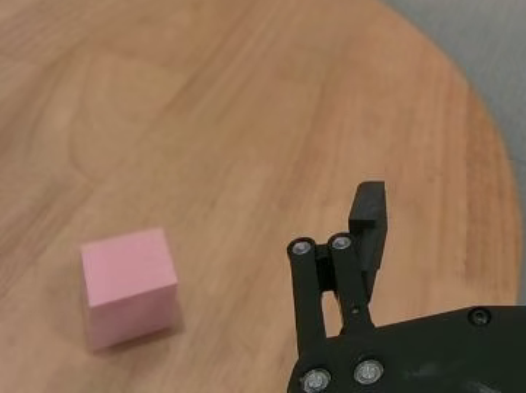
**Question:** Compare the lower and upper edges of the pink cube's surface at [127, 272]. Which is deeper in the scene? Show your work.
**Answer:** Normal (right, down, forward): [0.11, -0.69, -0.72]
Result: the upper edge

